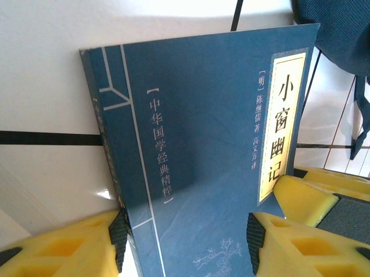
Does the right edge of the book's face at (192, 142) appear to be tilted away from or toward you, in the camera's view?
away
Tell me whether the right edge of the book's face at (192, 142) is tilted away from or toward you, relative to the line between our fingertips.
away
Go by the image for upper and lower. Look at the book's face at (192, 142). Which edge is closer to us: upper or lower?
upper
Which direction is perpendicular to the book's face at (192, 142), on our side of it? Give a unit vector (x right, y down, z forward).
[0.62, 0.30, -0.73]
